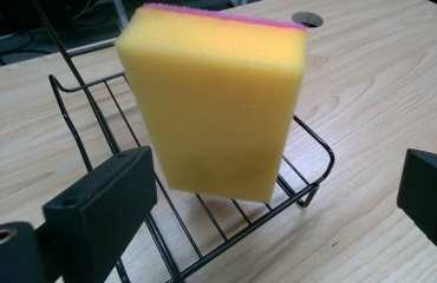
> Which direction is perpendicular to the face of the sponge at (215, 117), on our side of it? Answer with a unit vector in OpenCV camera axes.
(-0.19, 0.76, -0.62)
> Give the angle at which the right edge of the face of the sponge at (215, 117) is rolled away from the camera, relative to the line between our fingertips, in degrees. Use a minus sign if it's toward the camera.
-6
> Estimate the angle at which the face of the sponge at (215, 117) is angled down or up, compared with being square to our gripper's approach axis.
33 deg down
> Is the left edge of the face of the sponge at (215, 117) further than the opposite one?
Yes
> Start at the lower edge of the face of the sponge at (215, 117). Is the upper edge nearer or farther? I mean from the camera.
Nearer
